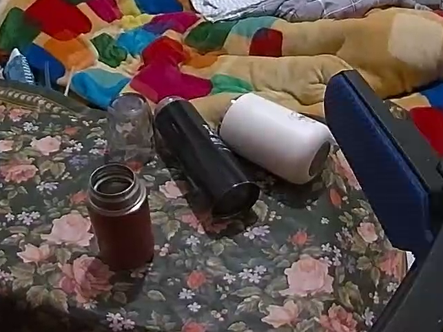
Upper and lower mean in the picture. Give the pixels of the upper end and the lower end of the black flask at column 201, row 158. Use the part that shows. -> column 161, row 102 and column 242, row 213
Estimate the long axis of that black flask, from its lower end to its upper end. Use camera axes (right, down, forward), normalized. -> [-0.47, -0.62, 0.63]
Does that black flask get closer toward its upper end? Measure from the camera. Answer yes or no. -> no
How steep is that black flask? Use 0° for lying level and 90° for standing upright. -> 0 degrees
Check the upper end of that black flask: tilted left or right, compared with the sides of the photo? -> left
